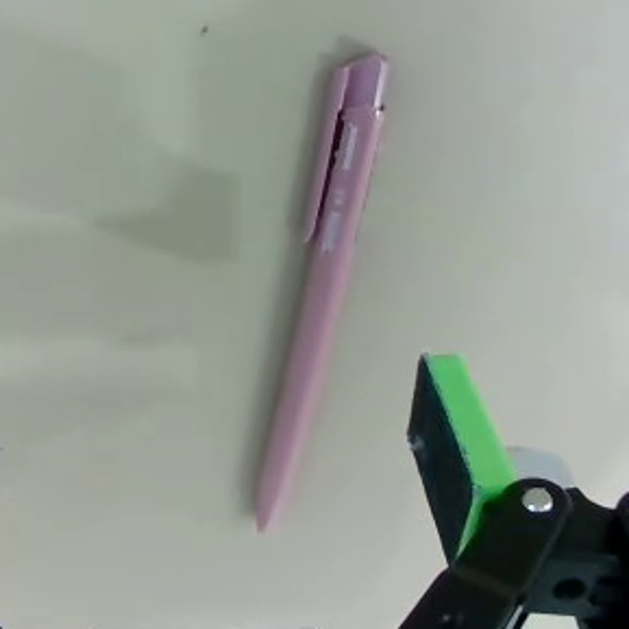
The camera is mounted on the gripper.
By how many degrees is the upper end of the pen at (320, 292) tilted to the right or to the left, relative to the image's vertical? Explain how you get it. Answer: Ends: upper (365, 52); lower (265, 531)
Result: to the right by 12°
